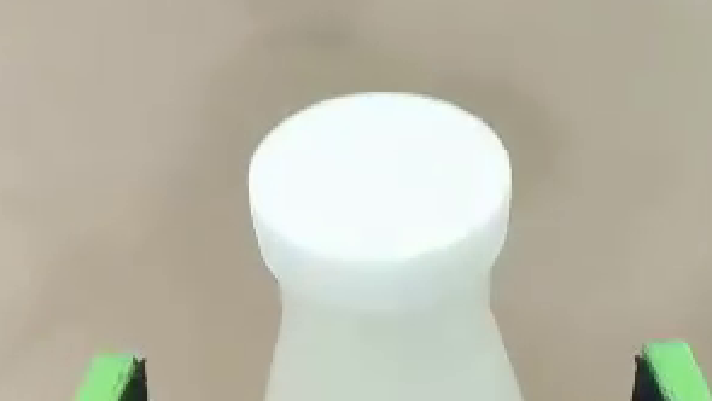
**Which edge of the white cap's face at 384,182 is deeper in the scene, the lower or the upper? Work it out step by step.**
Normal (right, down, forward): [-0.06, -0.75, -0.66]
Result: Upper

